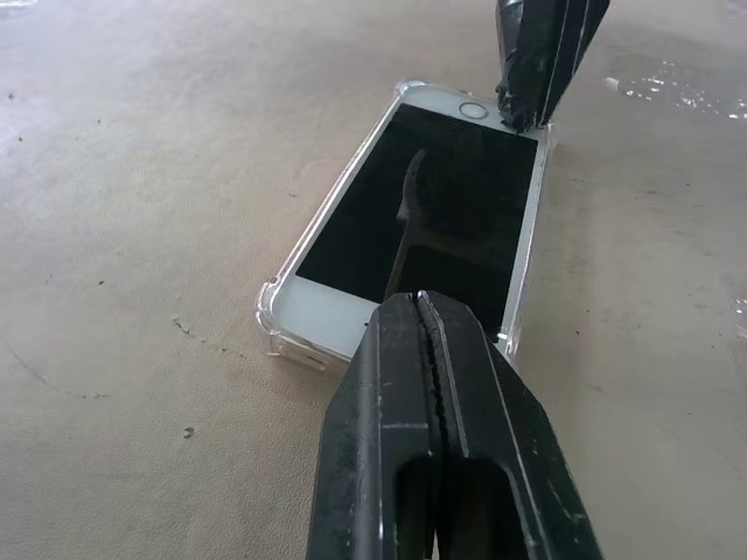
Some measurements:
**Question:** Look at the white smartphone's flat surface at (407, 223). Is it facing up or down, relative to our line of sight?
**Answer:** up

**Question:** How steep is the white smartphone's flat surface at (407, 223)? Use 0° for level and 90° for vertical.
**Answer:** 1 degree

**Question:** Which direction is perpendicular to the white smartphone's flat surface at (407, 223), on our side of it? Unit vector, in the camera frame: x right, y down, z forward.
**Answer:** (0.06, -0.59, -0.80)

